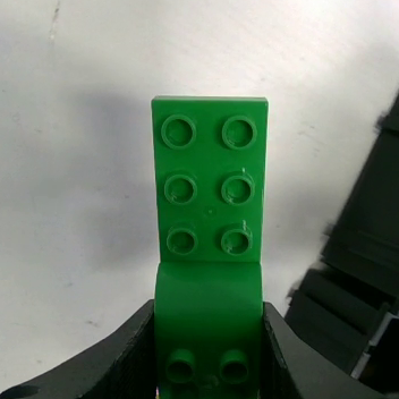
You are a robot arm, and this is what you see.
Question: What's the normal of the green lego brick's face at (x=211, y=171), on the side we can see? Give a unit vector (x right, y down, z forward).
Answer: [-0.02, 0.32, -0.95]

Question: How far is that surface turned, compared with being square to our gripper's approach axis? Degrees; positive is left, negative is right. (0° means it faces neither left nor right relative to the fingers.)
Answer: -3

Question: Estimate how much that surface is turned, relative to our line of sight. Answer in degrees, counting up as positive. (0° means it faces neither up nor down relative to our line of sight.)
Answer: -15

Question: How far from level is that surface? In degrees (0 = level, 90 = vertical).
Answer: 34°.

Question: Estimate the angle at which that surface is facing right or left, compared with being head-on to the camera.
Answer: 0°.

